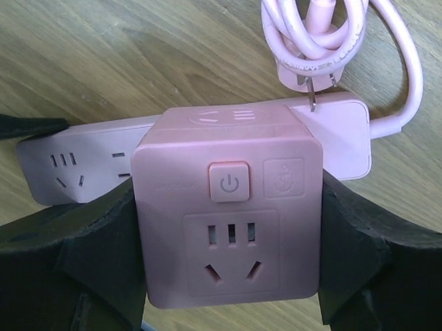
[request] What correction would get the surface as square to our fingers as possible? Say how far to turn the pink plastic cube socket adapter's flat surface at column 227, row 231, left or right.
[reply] Turn it 4 deg left
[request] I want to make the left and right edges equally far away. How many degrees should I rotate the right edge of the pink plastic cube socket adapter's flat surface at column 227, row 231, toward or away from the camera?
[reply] 0 deg
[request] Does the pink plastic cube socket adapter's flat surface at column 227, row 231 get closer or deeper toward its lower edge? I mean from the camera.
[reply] Deeper
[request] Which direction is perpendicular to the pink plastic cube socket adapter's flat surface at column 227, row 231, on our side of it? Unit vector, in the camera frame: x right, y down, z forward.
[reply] (-0.02, 0.29, -0.96)
